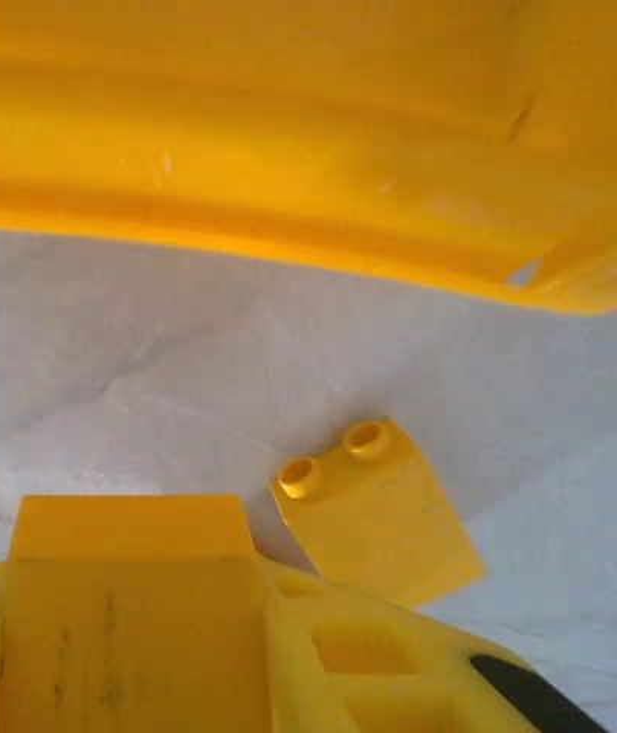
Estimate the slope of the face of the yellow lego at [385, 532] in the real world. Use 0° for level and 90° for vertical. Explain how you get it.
Normal (right, down, forward): [0.29, 0.34, -0.89]
Up: [0.28, 0.37, -0.89]
Result: 2 deg
